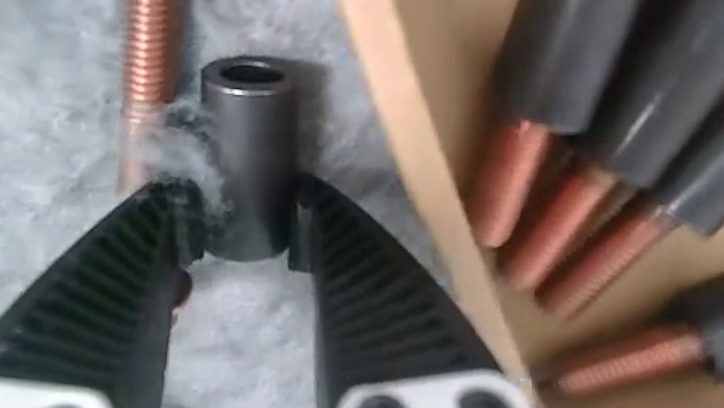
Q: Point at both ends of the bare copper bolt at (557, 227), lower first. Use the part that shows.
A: (512, 285) and (602, 168)
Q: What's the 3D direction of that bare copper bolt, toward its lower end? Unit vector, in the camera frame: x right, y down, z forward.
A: x=-0.43, y=0.73, z=0.53
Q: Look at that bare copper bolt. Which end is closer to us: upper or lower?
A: Upper
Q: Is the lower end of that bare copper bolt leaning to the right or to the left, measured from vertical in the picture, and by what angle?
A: 38 degrees left
